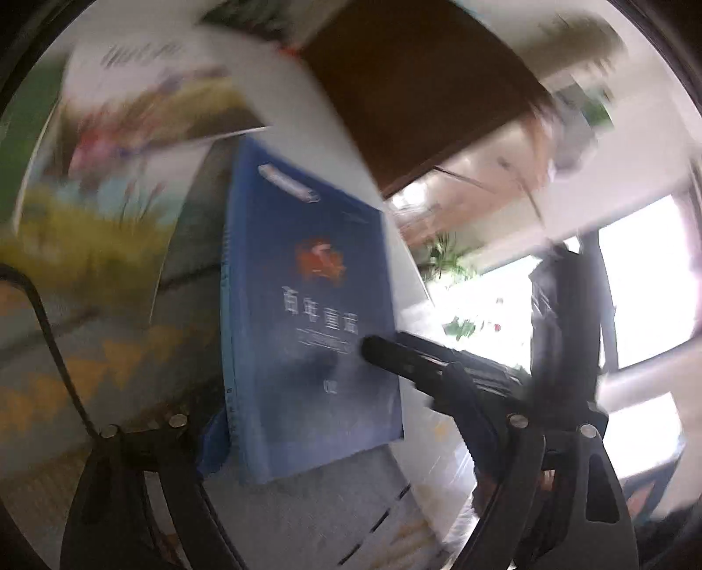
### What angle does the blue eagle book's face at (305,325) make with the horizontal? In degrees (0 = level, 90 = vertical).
3 degrees

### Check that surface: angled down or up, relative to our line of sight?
Up

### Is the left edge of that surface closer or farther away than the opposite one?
Closer

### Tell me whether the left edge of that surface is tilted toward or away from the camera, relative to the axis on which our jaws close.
Toward the camera

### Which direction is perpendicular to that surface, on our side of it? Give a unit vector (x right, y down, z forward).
(0.70, -0.32, -0.64)

